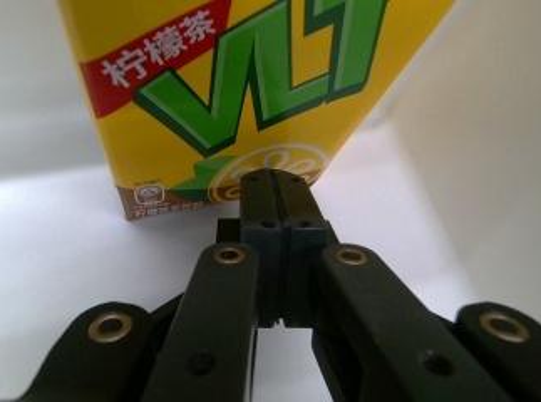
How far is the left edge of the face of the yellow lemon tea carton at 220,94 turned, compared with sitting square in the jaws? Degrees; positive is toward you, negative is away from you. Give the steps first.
Normal (right, down, forward): x=0.28, y=0.89, z=-0.37
Line between the fingertips: x=1.00, y=0.01, z=0.07
Result: 15
